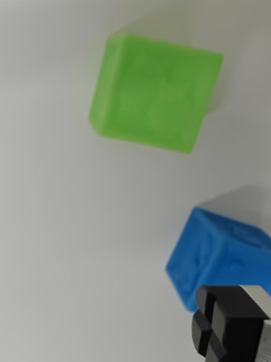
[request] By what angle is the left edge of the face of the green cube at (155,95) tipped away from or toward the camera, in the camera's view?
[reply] Toward the camera by 16°.
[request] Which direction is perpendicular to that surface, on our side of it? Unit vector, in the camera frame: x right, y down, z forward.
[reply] (0.23, 0.26, -0.94)
